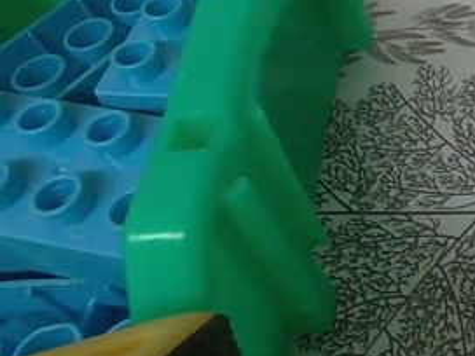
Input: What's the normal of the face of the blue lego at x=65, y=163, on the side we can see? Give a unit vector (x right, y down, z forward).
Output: x=-0.37, y=-0.50, z=-0.78
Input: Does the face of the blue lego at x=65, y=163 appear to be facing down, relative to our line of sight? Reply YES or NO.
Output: NO
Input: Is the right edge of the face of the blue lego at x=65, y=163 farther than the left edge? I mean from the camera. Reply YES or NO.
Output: NO
